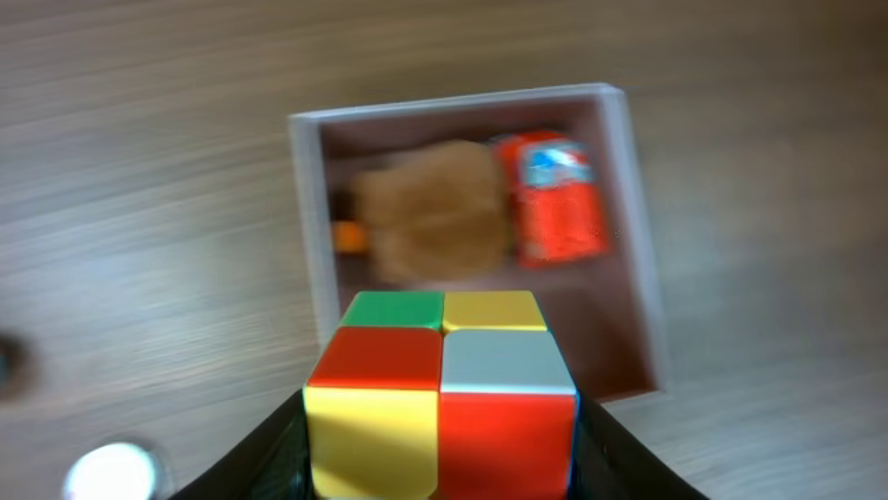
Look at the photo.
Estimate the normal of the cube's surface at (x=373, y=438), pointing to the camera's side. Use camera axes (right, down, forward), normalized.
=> [-0.02, 0.27, -0.96]
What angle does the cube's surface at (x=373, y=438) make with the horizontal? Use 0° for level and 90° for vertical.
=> 22°.
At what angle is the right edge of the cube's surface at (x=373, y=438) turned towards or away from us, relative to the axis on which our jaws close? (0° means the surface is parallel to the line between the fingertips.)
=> 1° towards.
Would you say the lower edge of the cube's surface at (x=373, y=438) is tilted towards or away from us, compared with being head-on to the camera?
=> Away.
